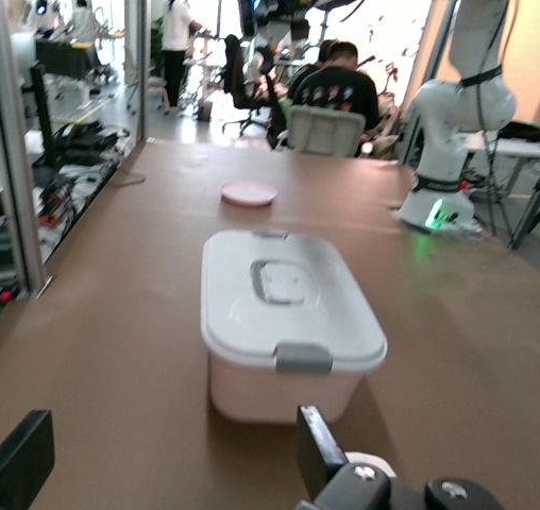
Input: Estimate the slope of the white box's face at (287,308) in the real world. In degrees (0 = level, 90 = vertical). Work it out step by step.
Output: Normal (right, down, forward): [0.14, -0.87, -0.48]
Up: [0.15, -0.87, -0.47]
Result: 0°.
